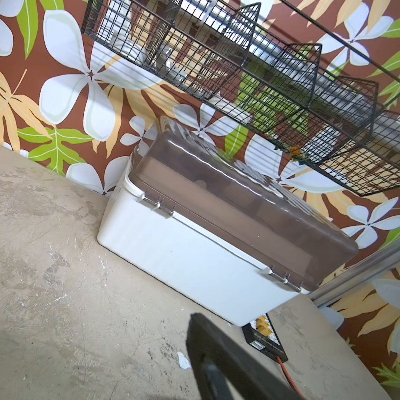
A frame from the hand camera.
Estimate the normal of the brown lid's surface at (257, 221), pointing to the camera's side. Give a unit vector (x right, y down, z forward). (0.21, 0.37, -0.91)
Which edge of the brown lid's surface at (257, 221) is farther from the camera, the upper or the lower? The lower edge.
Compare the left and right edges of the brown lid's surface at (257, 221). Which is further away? The right edge.
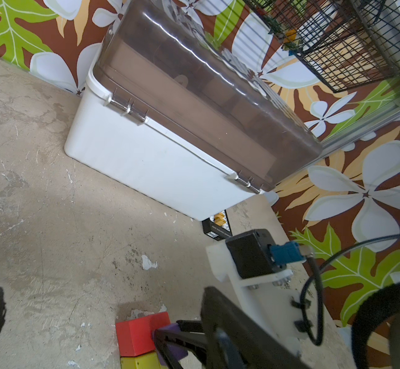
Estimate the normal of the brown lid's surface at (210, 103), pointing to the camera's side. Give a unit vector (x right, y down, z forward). (0.20, 0.69, -0.70)
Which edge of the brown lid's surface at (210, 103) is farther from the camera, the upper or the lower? The lower edge.
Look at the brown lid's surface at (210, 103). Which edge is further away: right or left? The right edge.
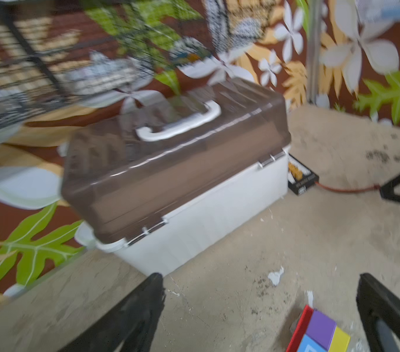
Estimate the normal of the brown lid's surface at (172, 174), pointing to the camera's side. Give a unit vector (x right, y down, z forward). (0.31, 0.45, -0.84)
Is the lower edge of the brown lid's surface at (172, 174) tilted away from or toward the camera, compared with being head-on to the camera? Away from the camera.
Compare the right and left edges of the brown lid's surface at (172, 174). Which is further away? The right edge.
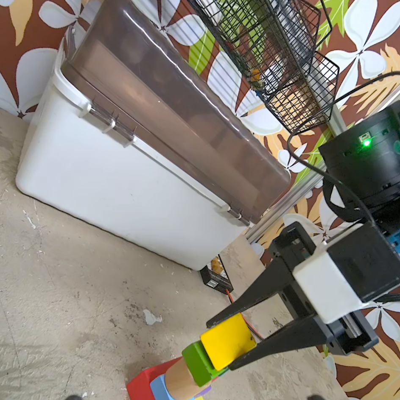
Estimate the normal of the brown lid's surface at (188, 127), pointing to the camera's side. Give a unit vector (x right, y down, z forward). (0.32, 0.52, -0.80)
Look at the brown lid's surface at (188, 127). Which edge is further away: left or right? The right edge.
